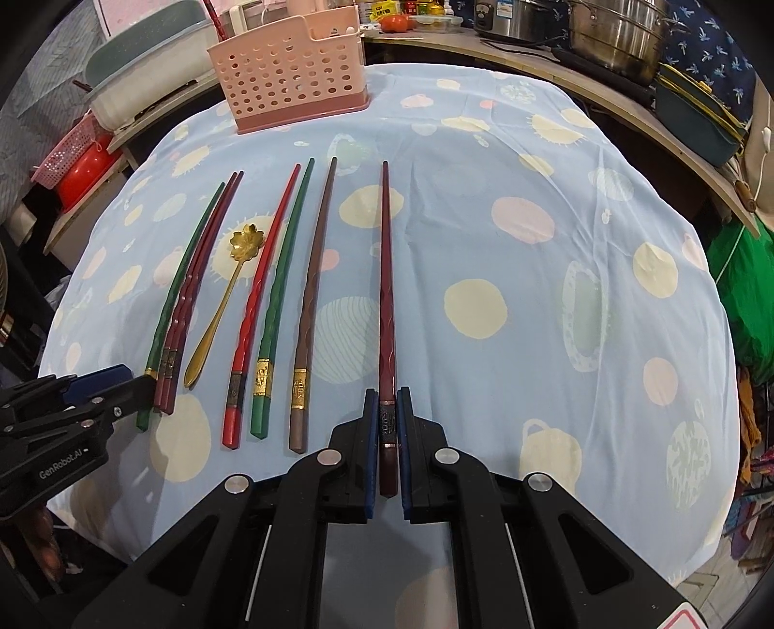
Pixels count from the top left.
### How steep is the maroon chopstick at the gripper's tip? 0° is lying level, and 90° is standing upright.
5 degrees.

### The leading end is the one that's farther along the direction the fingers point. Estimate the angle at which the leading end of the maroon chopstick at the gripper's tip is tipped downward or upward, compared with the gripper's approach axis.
42 degrees up.

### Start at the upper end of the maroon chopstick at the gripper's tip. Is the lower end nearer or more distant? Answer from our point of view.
Nearer.

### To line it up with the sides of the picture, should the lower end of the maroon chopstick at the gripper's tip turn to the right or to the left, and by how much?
Turn it 1 degree left.

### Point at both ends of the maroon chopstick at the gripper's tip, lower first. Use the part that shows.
(388,497) and (385,161)

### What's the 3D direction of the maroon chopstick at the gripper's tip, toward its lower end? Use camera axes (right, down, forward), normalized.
(0.01, 0.81, -0.58)

